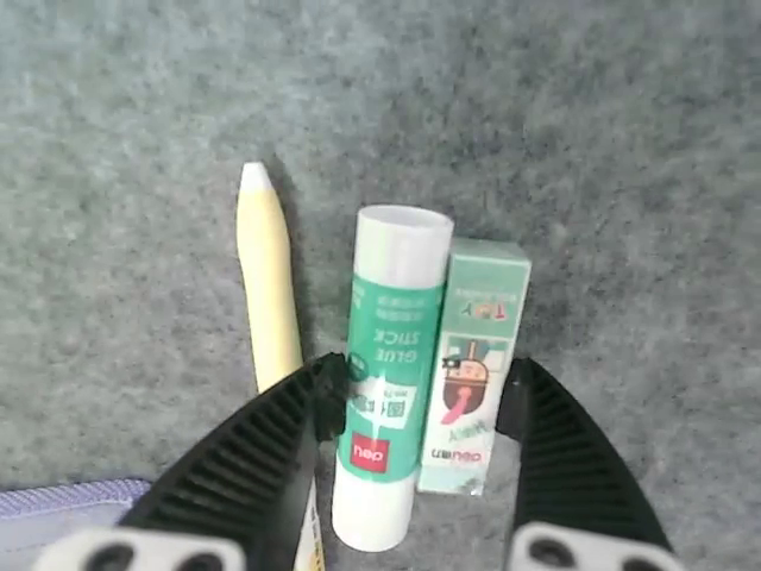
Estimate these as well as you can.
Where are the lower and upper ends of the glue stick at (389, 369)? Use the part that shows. (368, 551) and (407, 206)
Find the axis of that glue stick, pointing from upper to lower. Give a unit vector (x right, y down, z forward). x=-0.09, y=0.93, z=0.34
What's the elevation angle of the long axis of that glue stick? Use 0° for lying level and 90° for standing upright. 1 degree
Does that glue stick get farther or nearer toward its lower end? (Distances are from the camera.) farther
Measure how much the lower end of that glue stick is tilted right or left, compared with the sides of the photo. 6 degrees left
